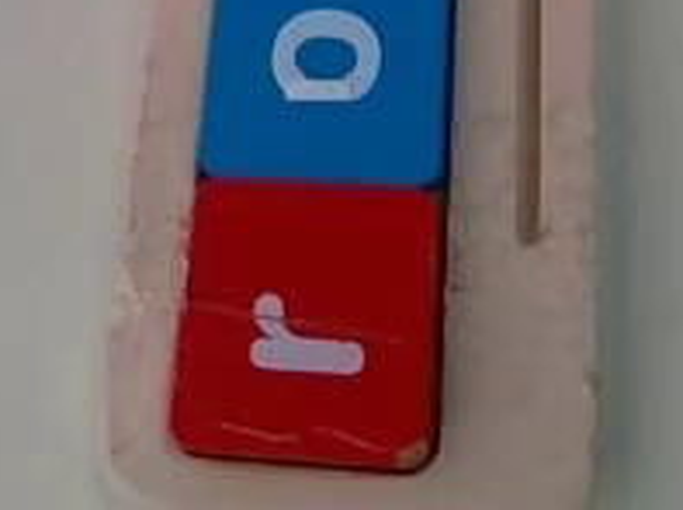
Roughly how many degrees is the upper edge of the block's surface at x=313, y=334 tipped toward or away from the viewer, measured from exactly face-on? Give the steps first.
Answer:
Normal (right, down, forward): (-0.14, -0.07, -0.99)
Result: 2 deg away
